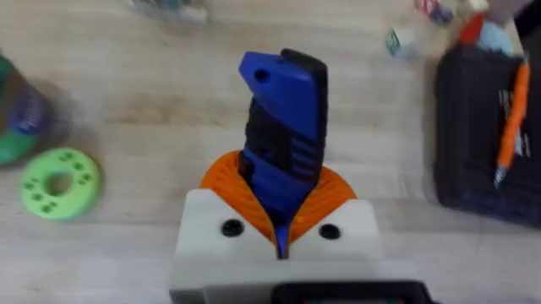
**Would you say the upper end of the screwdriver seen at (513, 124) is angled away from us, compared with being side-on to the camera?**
yes

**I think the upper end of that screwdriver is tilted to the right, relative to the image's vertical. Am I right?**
yes

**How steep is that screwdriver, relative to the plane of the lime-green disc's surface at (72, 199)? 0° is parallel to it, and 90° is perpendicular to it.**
1 degree

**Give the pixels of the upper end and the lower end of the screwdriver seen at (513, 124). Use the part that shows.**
(529, 56) and (498, 188)

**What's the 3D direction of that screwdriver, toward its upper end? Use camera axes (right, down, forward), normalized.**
x=0.44, y=-0.85, z=0.30

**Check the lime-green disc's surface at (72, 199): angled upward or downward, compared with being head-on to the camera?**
upward

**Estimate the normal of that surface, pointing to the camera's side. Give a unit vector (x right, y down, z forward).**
x=0.07, y=-0.31, z=-0.95

